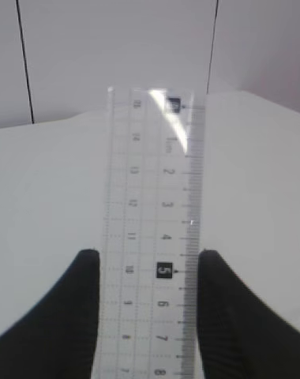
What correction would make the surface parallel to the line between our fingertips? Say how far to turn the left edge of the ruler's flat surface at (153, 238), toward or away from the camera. 0 deg
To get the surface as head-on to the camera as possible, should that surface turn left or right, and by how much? turn it left by 2 deg
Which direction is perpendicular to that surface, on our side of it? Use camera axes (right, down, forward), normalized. [0.02, 0.06, -1.00]
